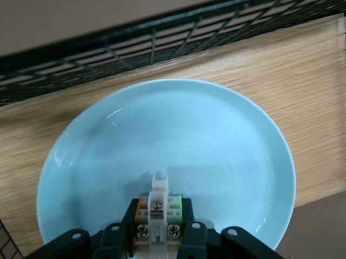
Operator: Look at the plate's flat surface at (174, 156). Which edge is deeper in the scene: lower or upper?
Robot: lower
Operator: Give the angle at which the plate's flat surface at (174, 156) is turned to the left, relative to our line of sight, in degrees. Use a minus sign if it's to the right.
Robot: -7
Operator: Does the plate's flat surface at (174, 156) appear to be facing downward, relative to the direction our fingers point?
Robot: yes
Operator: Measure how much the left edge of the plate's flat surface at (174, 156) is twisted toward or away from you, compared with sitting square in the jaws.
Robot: toward by 7°
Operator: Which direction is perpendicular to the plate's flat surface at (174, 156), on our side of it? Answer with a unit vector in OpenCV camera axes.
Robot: [0.11, 0.22, -0.97]
